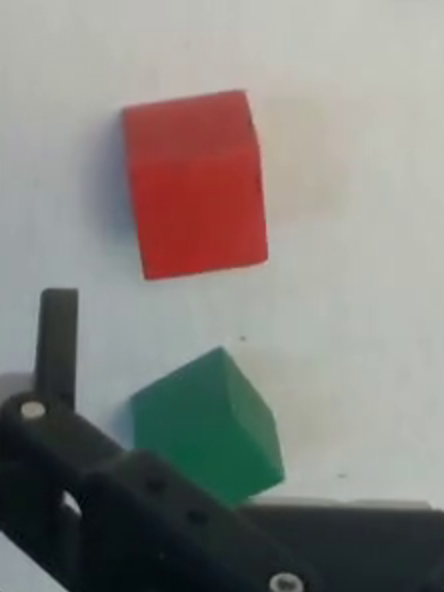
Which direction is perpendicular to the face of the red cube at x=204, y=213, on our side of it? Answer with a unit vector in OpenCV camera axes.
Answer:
x=0.10, y=0.56, z=-0.83
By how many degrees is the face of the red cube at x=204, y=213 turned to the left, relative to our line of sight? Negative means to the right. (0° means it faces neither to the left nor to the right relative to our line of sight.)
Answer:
-6
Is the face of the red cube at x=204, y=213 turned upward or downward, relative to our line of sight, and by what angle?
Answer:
Down by 30 deg.
